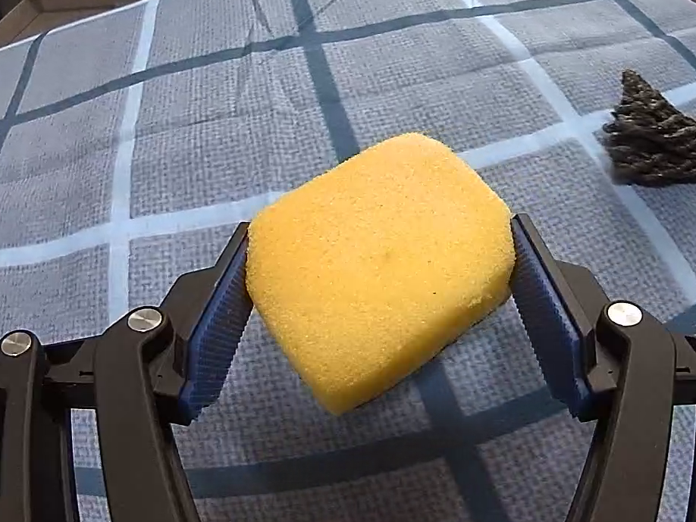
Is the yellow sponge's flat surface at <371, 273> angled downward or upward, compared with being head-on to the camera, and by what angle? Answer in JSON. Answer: {"direction": "up", "degrees": 21}
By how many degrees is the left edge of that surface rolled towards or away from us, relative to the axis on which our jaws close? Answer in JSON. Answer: {"direction": "none", "degrees": 0}
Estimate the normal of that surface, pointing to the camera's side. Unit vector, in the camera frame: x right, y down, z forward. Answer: (-0.05, -0.39, -0.92)
